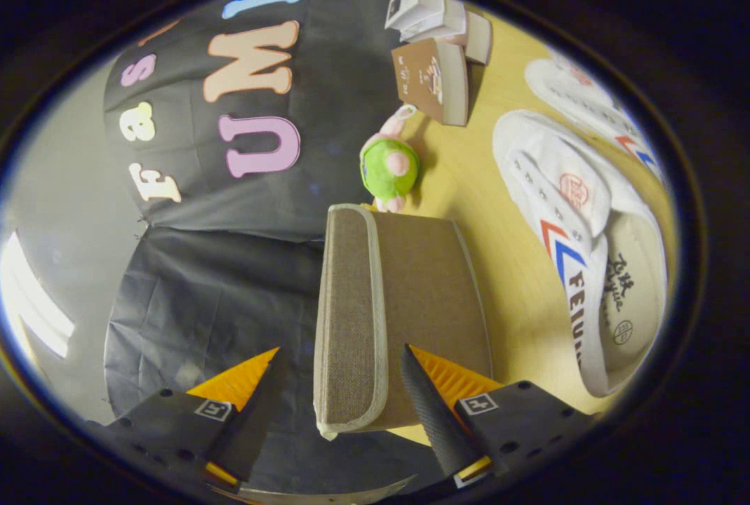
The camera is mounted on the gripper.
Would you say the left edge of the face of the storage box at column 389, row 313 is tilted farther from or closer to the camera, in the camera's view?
closer
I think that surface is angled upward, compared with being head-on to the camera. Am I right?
yes
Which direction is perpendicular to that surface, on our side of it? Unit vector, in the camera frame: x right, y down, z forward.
[0.29, -0.57, -0.77]
